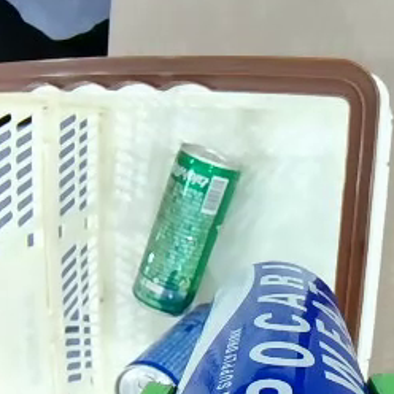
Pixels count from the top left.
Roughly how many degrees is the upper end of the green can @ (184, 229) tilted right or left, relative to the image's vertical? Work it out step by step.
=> Ends: upper (210, 149); lower (160, 309)
Result: Right by 18°
